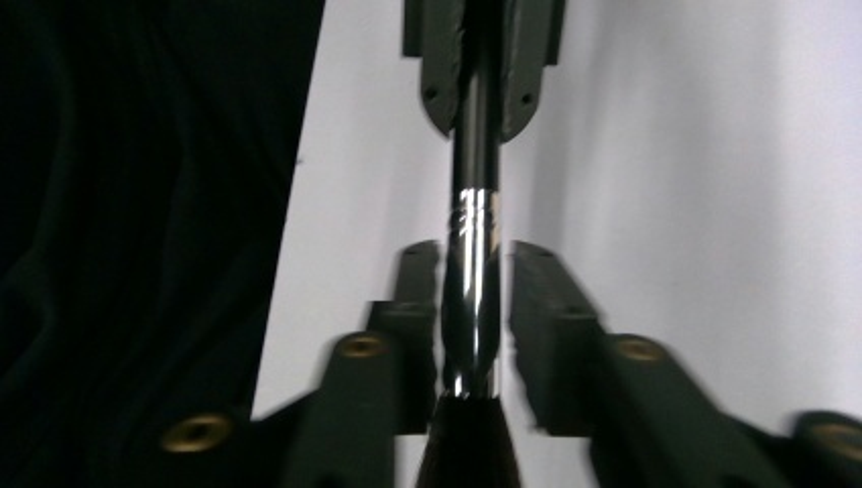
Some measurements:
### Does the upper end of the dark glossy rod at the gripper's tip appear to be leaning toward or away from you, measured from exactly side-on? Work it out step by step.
Ends: upper 481,0; lower 469,396
Axis, lower to upper (right, down, forward): [0.04, -1.00, 0.08]
Result: Away

